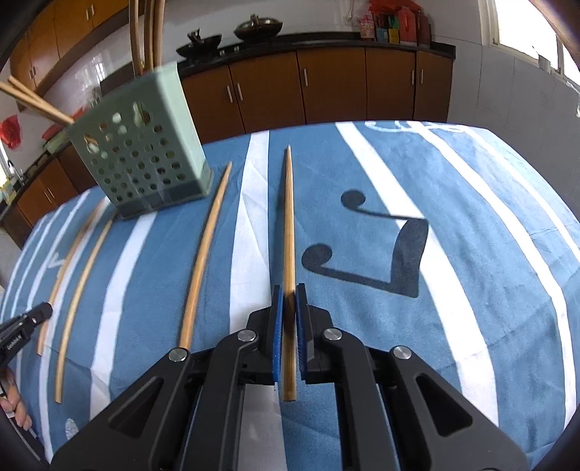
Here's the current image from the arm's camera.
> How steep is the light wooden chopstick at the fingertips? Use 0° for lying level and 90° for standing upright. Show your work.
Ends: upper (289, 146); lower (289, 400)
Axis, lower to upper (right, down, forward): x=0.00, y=-0.73, z=0.68
Up: x=-0.13, y=-0.66, z=-0.74
Result: 2°.
